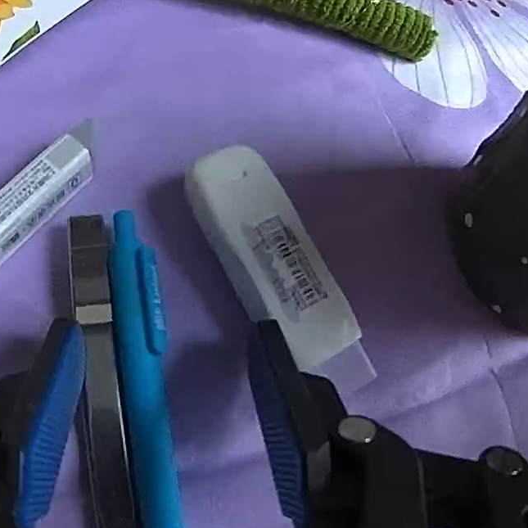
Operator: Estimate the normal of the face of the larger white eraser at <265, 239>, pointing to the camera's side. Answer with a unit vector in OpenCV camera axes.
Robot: (0.05, -0.30, -0.95)
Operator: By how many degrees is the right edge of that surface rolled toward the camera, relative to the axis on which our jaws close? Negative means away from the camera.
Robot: 7
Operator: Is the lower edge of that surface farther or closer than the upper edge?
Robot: Closer.
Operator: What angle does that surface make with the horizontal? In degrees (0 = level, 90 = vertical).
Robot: 10°.
